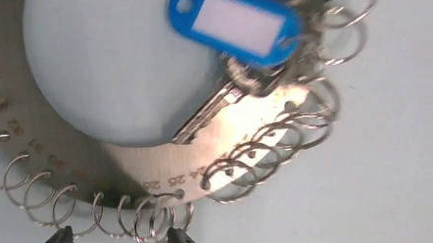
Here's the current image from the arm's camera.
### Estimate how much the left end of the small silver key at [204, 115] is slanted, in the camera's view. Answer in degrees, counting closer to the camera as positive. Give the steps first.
Ends: left [174, 144]; right [236, 85]
Axis, right to left (right, down, forward): [-0.73, 0.69, -0.02]
Result: 0

